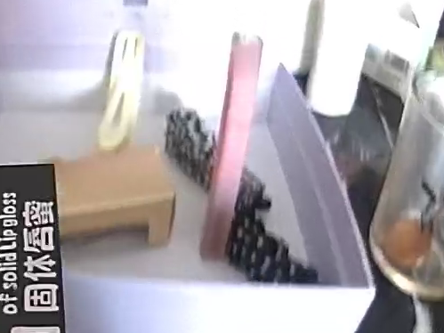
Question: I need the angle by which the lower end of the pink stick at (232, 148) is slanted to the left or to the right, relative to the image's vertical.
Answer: Left by 10 deg.

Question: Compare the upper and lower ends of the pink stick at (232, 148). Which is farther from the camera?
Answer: Lower.

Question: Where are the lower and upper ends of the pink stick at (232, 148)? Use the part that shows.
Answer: (209, 259) and (249, 36)

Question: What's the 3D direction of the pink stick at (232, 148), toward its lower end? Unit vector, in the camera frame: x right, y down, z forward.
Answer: (-0.15, 0.80, 0.58)

